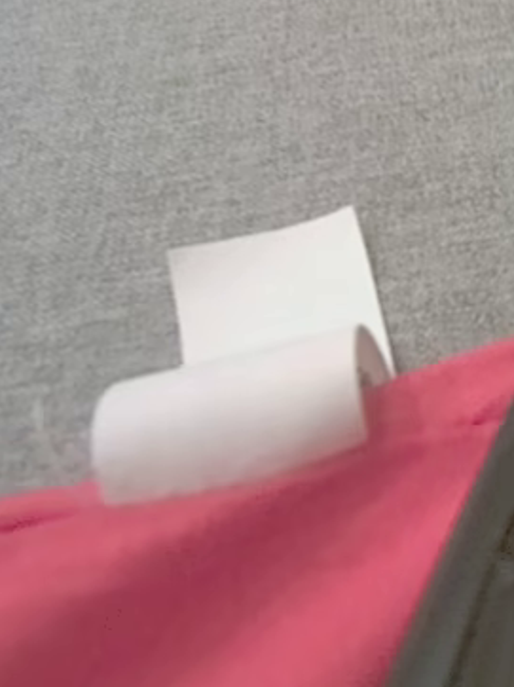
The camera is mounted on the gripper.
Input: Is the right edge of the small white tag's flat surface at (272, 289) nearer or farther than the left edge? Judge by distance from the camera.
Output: Nearer.
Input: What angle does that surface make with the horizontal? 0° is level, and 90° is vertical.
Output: 2 degrees.
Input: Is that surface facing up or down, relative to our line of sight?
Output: Up.
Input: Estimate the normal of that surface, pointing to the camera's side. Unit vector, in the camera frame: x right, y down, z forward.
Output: [-0.30, -0.59, -0.75]
